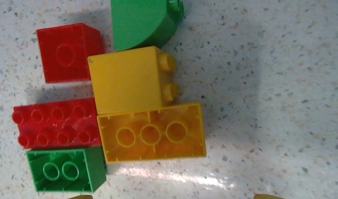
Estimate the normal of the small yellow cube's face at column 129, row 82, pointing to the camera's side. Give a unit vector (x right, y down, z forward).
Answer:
x=-0.20, y=0.08, z=-0.98
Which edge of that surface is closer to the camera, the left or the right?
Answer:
right
